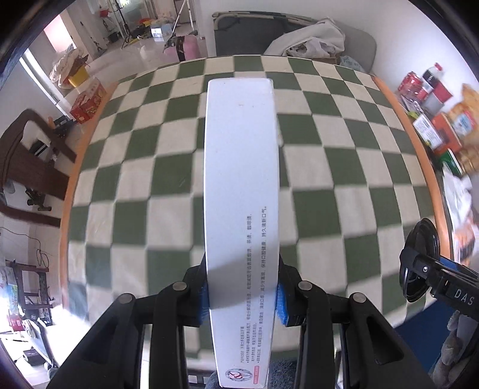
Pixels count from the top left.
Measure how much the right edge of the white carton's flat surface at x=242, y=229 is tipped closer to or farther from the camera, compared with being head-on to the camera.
0°

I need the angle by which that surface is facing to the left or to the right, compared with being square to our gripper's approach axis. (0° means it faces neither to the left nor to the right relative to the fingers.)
To the left by 2°

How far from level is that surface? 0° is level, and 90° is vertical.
18°

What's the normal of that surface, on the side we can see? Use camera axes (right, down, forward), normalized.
(-0.03, -0.02, -1.00)

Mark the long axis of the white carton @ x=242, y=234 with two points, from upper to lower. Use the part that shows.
x=242, y=78 and x=240, y=388

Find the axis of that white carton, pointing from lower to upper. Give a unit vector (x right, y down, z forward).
(0.00, -1.00, 0.03)

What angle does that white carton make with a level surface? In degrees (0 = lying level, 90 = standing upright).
18°

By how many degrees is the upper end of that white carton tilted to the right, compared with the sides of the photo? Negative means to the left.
0

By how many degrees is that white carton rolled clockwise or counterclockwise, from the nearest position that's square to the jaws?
0°

